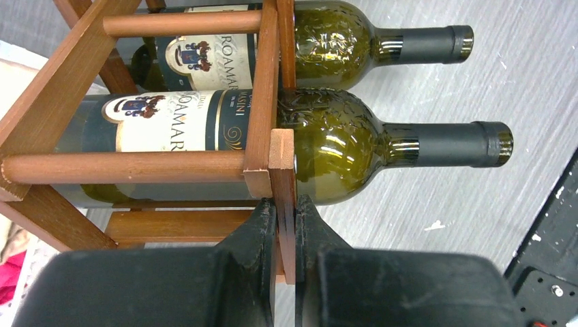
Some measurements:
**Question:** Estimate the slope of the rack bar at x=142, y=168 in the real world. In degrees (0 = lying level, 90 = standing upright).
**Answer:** 2°.

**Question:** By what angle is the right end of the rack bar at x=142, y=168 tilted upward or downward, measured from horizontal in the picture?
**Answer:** 0°.

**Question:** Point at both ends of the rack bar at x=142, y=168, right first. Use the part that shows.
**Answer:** x=244, y=167 and x=1, y=169

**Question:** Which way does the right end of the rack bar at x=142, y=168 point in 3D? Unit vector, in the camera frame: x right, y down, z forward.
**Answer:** [1.00, -0.01, -0.07]

